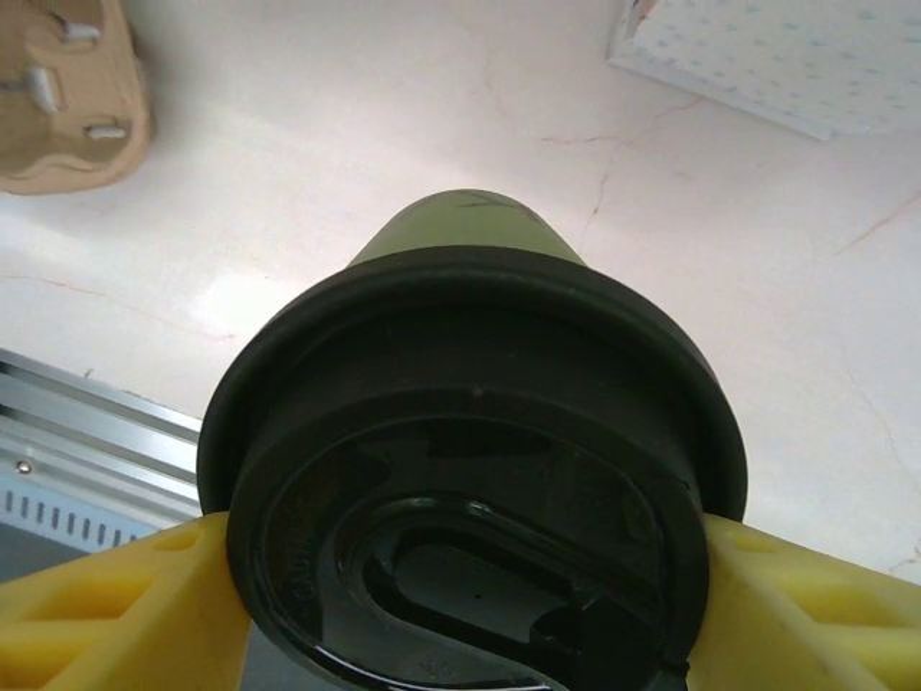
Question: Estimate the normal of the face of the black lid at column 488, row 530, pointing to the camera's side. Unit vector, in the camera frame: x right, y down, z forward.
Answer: x=-0.04, y=0.38, z=-0.92

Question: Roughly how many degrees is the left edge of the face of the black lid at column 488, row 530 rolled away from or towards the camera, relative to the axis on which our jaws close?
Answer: Away by 2°

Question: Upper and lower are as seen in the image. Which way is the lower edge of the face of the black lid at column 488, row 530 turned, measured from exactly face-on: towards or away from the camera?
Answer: Away

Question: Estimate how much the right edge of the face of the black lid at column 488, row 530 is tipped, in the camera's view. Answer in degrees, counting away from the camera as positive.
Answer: 0

